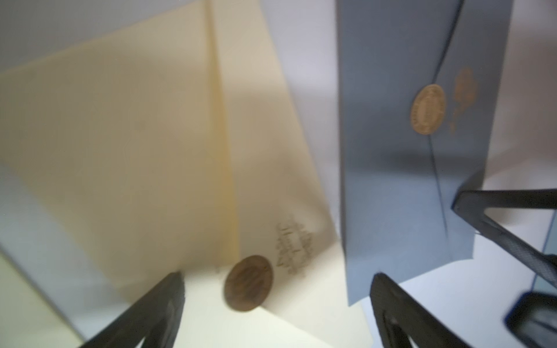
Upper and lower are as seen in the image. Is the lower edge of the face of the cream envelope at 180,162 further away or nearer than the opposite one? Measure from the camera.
further away
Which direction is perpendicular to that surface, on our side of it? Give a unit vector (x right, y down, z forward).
x=0.23, y=0.25, z=-0.94
